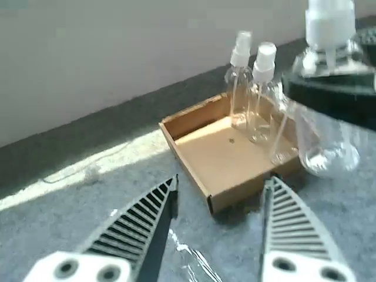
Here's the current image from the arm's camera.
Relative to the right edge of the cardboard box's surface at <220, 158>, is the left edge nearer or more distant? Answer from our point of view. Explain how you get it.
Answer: Normal (right, down, forward): x=-0.20, y=-0.68, z=-0.71
Result: More distant.
